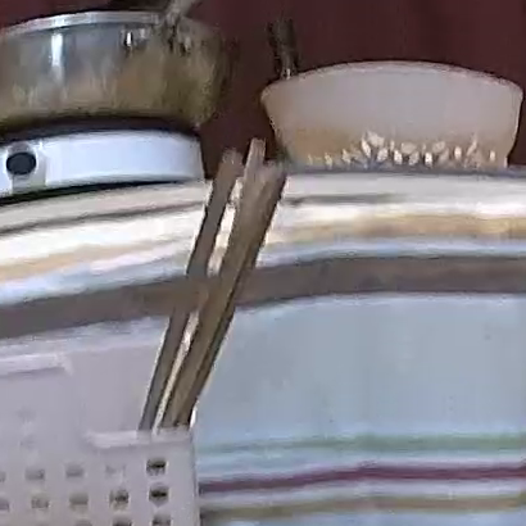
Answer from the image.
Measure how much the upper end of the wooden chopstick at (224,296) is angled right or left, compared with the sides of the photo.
21° right
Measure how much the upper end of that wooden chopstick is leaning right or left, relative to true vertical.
26° right
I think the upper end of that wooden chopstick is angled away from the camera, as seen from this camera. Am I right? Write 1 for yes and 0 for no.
0
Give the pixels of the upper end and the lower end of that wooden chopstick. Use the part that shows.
(275,162) and (171,430)
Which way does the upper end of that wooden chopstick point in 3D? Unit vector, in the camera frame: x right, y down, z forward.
x=0.35, y=-0.85, z=-0.39
